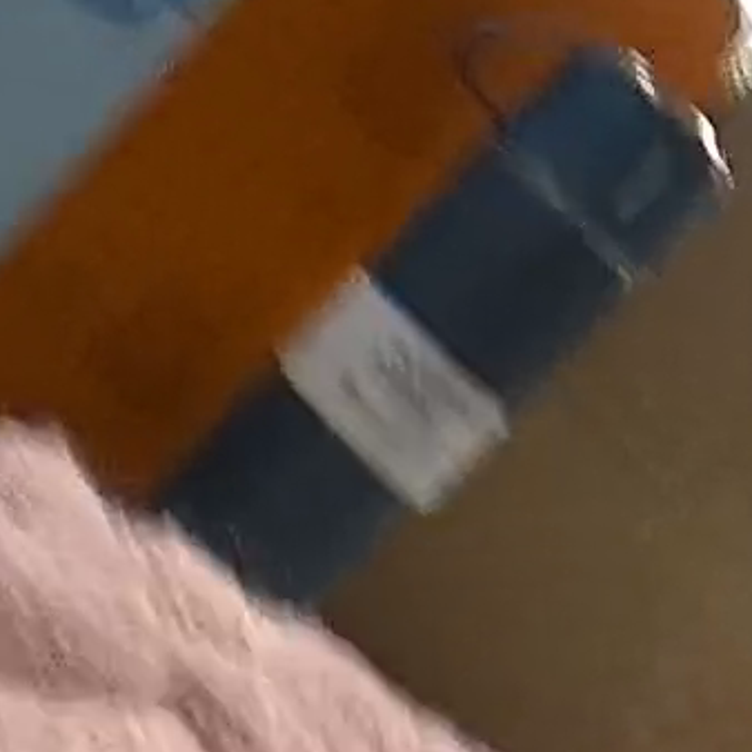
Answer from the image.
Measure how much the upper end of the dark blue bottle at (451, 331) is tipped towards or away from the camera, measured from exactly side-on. Towards the camera by 2°.
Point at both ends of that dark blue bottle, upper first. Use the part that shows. (672, 84) and (224, 576)
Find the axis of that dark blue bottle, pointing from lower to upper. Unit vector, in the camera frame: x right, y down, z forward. x=0.68, y=-0.73, z=-0.09
